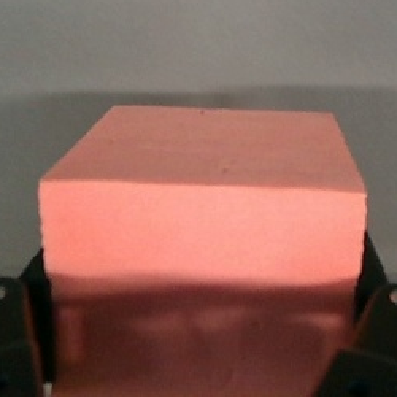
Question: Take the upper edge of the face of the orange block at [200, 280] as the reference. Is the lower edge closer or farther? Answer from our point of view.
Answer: farther

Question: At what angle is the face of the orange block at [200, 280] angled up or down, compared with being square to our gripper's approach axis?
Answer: down by 5 degrees

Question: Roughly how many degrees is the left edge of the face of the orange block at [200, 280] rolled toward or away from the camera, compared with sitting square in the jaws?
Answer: away by 1 degree

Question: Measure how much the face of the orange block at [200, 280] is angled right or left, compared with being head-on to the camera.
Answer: left by 6 degrees

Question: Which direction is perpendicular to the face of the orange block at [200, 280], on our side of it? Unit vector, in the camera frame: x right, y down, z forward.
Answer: x=-0.10, y=0.44, z=-0.89

